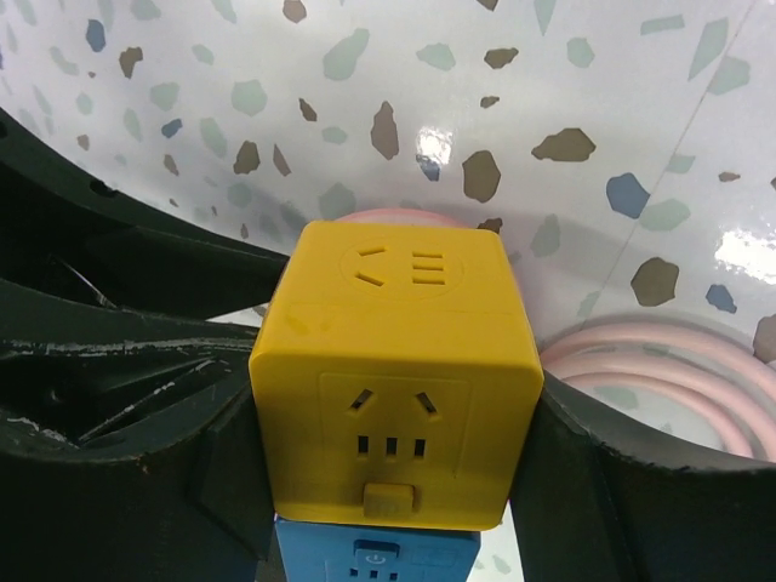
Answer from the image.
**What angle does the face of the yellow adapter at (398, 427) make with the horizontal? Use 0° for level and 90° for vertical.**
24 degrees

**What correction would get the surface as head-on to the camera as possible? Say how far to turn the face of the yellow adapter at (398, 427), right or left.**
turn it 2 degrees right

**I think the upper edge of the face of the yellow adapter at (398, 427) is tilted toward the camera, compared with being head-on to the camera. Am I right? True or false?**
true

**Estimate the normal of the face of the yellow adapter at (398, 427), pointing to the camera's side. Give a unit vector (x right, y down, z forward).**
(-0.04, 0.50, -0.87)

